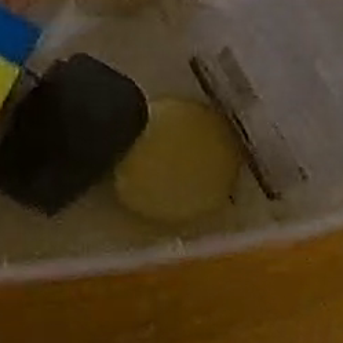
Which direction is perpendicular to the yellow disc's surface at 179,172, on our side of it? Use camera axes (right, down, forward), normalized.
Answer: [0.33, -0.08, -0.94]
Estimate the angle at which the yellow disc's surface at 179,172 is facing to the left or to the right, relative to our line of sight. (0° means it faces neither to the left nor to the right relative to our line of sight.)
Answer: 20 degrees right
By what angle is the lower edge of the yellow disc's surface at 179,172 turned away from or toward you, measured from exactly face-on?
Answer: 5 degrees toward
